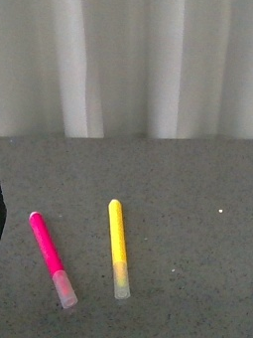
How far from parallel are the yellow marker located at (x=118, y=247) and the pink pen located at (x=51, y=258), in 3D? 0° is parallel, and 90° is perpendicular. 22 deg
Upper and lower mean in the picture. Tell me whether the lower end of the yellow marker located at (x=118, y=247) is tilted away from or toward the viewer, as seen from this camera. toward
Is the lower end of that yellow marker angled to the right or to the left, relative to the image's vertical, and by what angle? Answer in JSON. {"direction": "right", "degrees": 5}
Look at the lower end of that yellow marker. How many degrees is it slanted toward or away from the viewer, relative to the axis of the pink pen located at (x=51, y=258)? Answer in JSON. {"direction": "away", "degrees": 1}
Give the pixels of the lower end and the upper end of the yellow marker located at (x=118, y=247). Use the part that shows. (x=122, y=298) and (x=114, y=199)
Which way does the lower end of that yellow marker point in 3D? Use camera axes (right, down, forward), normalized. x=0.09, y=0.73, z=-0.68
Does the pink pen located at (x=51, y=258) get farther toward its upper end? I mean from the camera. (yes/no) yes
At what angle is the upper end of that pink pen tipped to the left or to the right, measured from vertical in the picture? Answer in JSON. {"direction": "left", "degrees": 22}
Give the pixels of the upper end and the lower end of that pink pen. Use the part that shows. (x=32, y=212) and (x=71, y=306)
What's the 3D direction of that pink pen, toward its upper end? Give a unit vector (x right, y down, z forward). x=-0.45, y=-0.59, z=0.67
